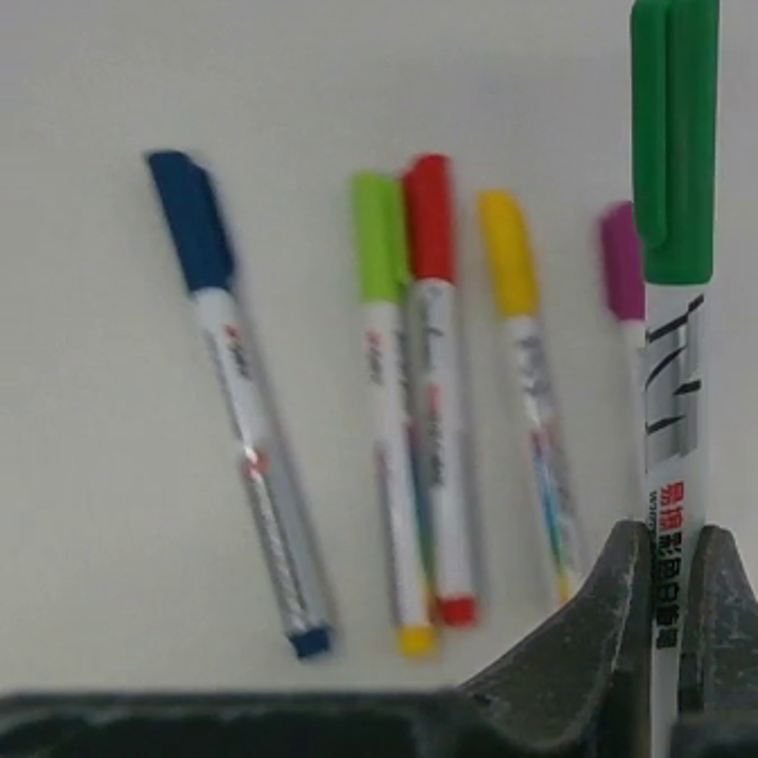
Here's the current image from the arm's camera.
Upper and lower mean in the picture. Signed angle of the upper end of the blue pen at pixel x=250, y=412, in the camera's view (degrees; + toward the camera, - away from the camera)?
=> -15
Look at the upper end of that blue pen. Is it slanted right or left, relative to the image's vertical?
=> left
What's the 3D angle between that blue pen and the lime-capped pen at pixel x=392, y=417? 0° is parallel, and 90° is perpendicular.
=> 12 degrees
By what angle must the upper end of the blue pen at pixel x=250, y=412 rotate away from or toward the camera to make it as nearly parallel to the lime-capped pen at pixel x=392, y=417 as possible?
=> turn it away from the camera by 1 degree
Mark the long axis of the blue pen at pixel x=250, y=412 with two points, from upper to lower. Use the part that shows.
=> x=175, y=150 and x=320, y=654
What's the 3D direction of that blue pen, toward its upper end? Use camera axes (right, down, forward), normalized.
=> x=-0.26, y=-0.93, z=0.25
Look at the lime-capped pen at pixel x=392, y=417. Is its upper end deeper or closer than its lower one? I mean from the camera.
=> deeper
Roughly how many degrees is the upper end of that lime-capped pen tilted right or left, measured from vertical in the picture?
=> left by 4 degrees
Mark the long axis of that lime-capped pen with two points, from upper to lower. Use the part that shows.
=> x=375, y=172 and x=410, y=656
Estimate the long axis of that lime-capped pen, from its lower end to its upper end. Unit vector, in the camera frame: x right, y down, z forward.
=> x=-0.05, y=-0.95, z=0.30
